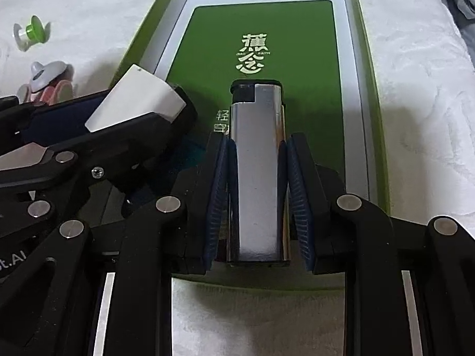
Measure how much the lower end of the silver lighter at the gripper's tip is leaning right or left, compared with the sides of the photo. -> Left by 1 deg.
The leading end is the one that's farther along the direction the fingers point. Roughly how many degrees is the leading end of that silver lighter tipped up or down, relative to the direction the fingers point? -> Up by 46 deg.
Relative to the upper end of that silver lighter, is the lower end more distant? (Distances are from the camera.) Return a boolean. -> False
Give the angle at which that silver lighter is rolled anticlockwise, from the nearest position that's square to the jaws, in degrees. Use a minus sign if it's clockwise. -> -2
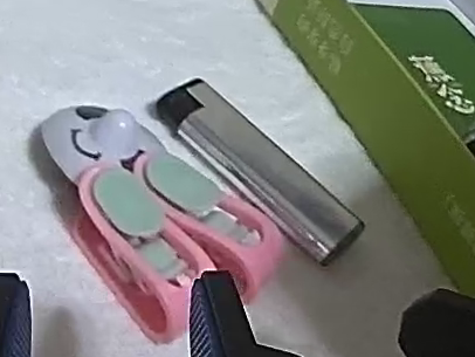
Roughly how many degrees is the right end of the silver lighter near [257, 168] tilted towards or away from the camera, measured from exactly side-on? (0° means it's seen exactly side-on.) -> Towards the camera by 15 deg.
